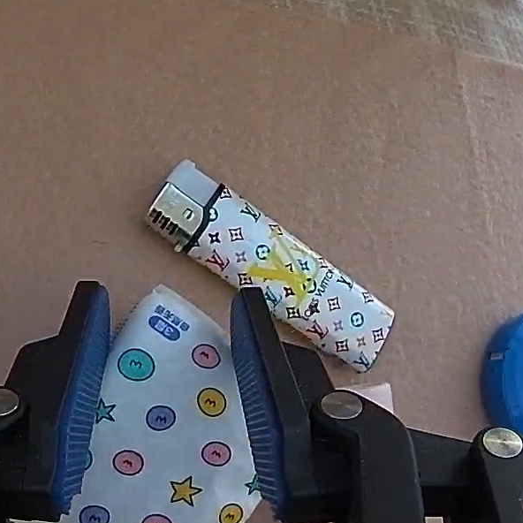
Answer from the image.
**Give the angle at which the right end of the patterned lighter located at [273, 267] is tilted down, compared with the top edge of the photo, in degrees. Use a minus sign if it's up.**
37

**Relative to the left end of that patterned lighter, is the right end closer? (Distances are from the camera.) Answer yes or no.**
no

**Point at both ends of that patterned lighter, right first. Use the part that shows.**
[383, 350] and [163, 183]

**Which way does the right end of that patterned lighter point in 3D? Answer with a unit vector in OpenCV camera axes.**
x=0.78, y=0.60, z=0.17

